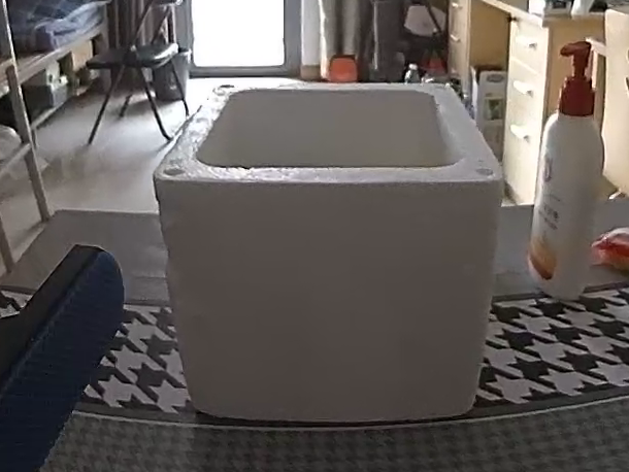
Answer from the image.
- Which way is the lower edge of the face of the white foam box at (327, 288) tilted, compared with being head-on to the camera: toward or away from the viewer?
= away from the viewer
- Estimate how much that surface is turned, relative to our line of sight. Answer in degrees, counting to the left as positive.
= 1
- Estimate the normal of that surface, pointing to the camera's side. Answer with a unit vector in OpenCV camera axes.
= x=-0.04, y=0.49, z=-0.87
